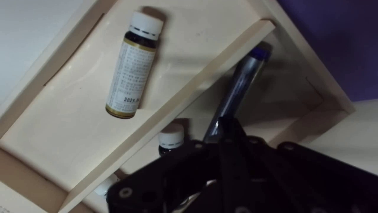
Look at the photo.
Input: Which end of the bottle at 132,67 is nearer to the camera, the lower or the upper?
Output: Upper
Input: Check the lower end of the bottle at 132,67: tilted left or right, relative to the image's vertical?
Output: Left
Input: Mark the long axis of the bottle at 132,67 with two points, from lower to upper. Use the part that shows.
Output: 118,117 and 146,14
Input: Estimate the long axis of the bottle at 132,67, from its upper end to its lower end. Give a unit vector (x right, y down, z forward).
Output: x=-0.34, y=0.89, z=0.31
